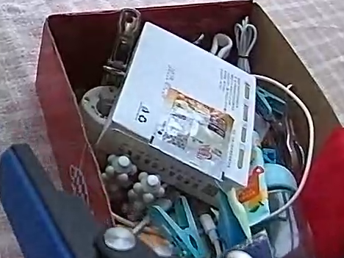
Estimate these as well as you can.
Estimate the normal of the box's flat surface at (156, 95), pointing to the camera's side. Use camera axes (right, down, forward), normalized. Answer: (0.43, -0.57, -0.70)
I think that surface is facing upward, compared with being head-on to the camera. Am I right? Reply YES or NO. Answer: YES
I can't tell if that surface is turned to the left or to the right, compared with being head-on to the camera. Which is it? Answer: right
